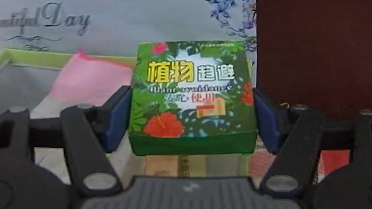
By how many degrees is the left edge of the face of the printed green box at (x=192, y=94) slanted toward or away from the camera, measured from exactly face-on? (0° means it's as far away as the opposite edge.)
4° away
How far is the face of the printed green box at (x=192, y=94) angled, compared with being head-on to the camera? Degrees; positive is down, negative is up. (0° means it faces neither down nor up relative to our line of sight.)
-33
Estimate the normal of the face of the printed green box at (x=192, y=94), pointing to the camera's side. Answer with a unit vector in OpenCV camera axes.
(-0.07, -0.52, -0.85)
